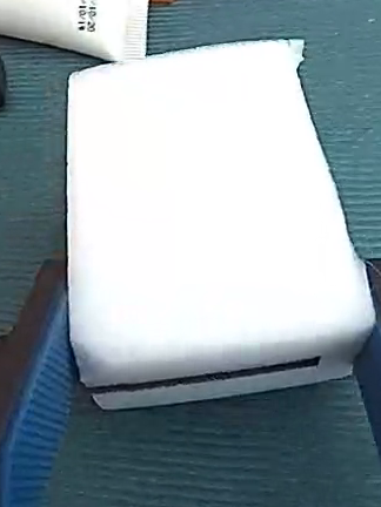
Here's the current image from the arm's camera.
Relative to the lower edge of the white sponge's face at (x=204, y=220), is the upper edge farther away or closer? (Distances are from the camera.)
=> Farther away.
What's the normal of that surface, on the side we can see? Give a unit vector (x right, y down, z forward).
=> x=-0.10, y=-0.48, z=-0.87
